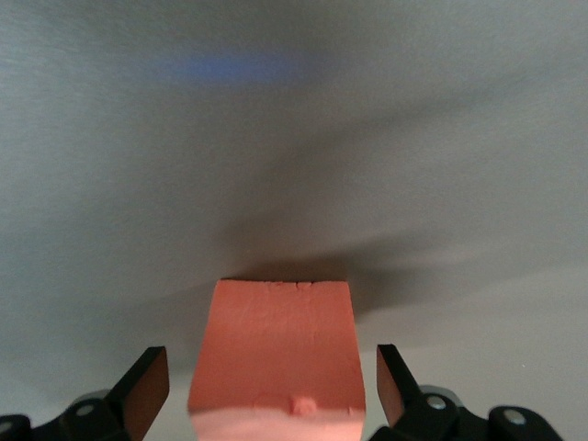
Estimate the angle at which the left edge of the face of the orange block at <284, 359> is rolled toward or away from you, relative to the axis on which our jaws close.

1 deg toward

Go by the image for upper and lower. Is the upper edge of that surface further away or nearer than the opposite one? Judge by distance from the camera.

further away

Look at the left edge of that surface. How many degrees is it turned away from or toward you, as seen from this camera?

1 deg away

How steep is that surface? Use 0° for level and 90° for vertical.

88 deg

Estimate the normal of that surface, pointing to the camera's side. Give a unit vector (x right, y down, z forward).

x=0.01, y=-0.82, z=-0.57

